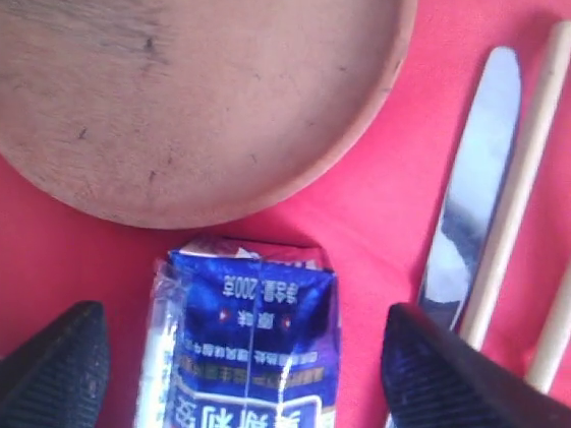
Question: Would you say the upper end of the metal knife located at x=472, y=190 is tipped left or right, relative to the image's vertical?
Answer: right

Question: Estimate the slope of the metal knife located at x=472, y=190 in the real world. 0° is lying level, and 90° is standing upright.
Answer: 1°

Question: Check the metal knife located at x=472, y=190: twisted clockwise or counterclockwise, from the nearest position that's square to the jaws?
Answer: clockwise

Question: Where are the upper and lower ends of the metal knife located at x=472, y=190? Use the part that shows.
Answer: x=512, y=47 and x=435, y=324

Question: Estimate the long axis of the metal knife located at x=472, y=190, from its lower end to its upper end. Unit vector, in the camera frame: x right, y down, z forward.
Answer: x=0.24, y=-0.97, z=-0.08

